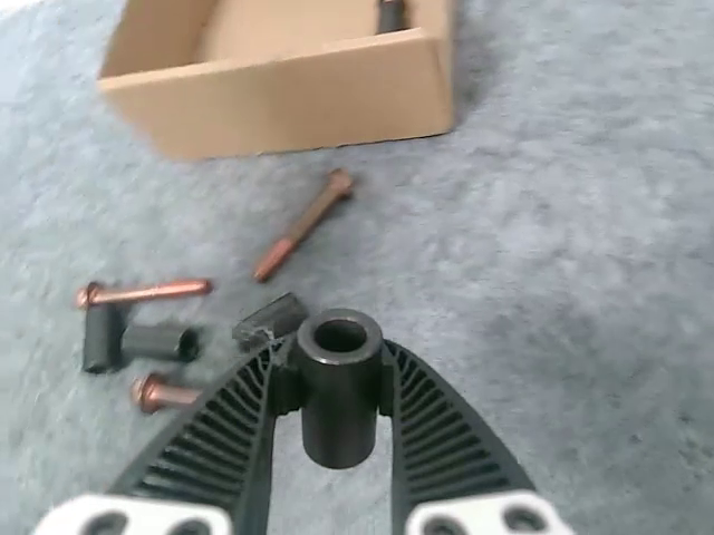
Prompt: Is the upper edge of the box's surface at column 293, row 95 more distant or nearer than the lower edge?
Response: nearer

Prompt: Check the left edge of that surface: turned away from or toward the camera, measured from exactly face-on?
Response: away

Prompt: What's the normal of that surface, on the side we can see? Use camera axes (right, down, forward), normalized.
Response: [-0.10, 0.91, -0.41]

